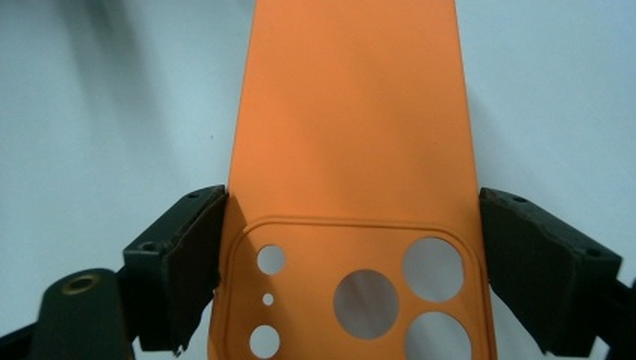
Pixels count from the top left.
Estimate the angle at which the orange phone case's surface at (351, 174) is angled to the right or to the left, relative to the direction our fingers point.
1° to the left
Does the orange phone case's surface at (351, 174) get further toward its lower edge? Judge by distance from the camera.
no
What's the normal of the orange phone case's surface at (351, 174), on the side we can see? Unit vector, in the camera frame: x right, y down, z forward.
(-0.01, -0.36, -0.93)
